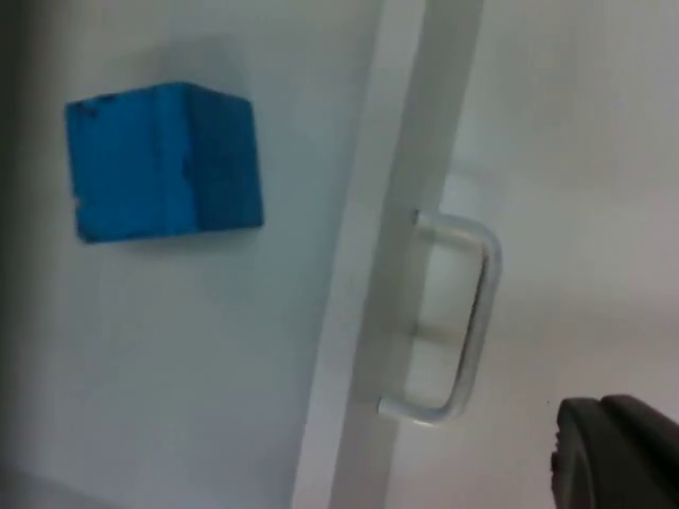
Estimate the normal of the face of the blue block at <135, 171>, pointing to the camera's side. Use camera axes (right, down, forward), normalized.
x=-0.44, y=0.05, z=-0.90
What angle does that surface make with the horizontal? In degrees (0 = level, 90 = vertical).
4 degrees
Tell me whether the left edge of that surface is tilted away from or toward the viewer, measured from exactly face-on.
Away from the viewer
